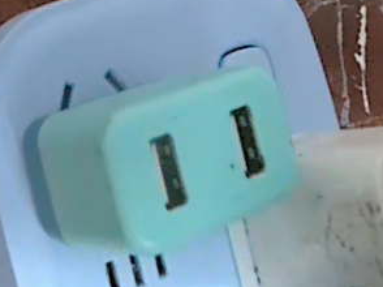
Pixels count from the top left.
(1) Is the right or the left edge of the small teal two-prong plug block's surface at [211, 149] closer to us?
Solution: the left edge
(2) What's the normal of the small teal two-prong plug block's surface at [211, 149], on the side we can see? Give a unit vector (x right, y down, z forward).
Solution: (0.48, -0.04, -0.88)
